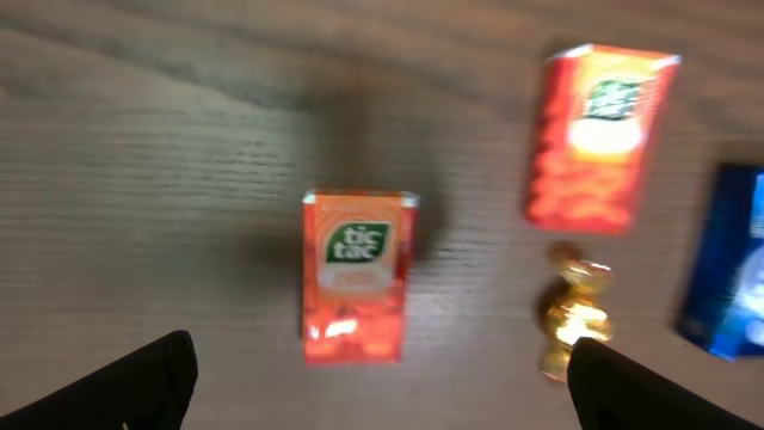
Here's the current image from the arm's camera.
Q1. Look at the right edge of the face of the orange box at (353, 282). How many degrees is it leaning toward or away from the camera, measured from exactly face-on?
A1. Away by 2°.

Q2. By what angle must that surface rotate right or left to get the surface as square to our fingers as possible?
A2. Turn it left by 6°.

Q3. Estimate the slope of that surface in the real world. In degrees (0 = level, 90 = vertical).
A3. 6°.

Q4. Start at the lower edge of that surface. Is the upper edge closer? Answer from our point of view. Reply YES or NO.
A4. YES

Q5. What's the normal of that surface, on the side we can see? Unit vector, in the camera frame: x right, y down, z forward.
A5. (0.10, 0.29, -0.95)

